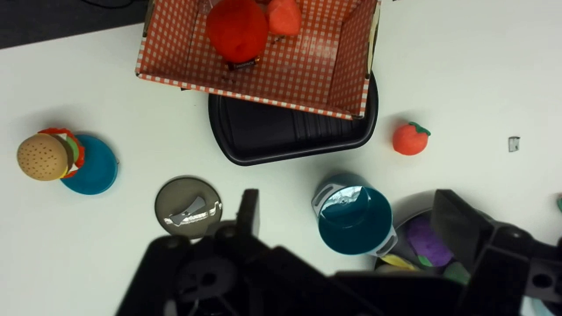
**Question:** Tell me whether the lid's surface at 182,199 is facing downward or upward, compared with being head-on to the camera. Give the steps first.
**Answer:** Normal (right, down, forward): (0.07, 0.26, -0.96)
Result: downward

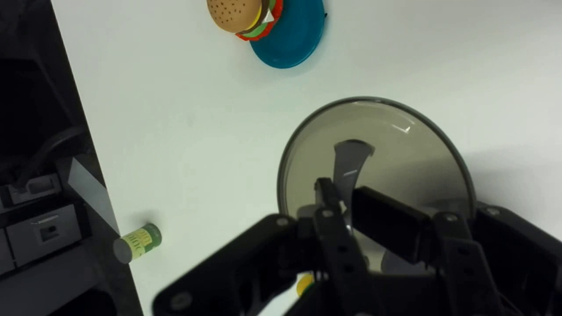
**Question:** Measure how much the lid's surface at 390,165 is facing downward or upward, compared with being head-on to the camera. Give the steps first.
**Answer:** Normal (right, down, forward): (-0.39, 0.13, -0.91)
Result: 9° downward

